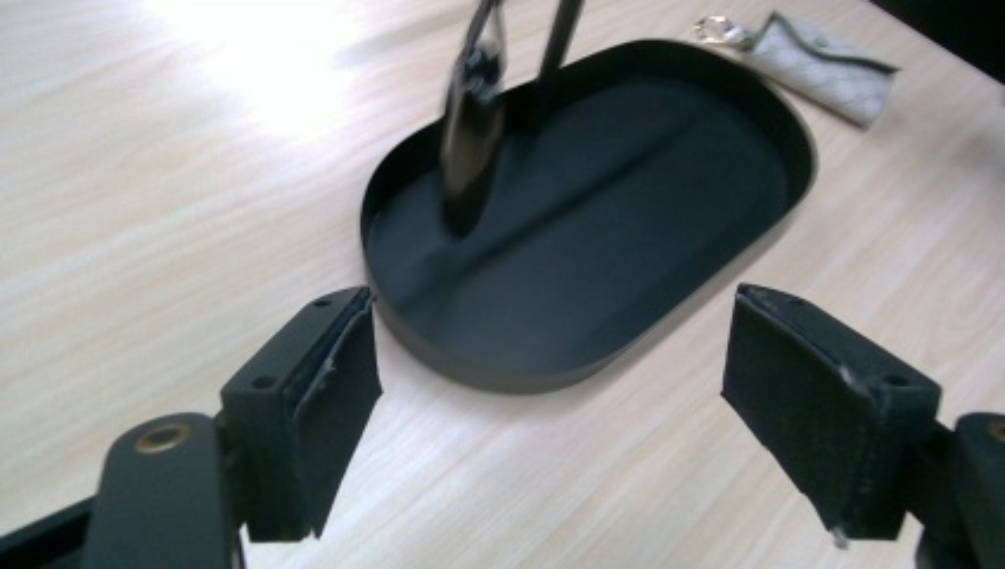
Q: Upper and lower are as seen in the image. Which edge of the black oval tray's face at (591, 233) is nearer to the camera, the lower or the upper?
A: The lower edge
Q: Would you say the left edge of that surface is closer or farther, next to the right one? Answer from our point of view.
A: Closer
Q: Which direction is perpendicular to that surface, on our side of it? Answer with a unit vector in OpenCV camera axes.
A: [0.17, -0.47, -0.86]
